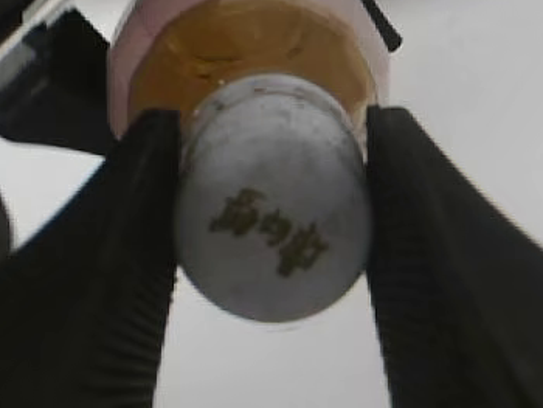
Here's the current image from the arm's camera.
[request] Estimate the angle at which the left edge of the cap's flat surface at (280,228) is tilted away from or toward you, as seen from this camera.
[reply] toward by 3 deg
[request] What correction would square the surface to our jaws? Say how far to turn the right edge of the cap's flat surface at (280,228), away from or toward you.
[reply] turn it toward me by 1 deg
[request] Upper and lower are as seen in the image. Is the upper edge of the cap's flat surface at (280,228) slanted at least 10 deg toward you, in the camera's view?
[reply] yes
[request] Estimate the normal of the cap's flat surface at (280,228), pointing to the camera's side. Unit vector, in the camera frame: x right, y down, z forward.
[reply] x=0.03, y=0.36, z=-0.93
